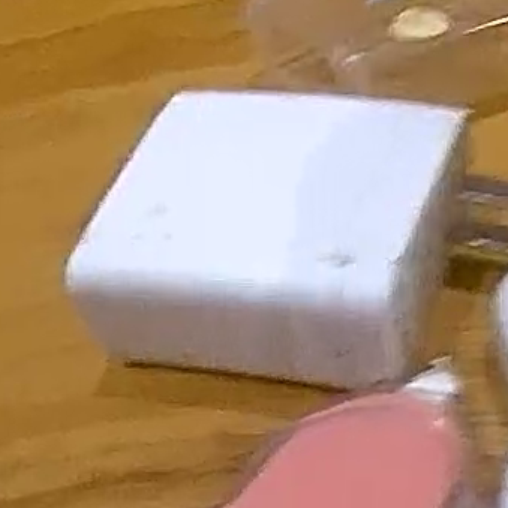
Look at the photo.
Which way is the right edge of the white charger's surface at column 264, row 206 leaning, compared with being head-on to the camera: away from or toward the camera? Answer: Toward
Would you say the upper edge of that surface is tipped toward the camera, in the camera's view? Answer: Nope
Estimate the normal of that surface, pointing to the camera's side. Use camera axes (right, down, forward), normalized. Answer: [-0.21, -0.63, -0.75]
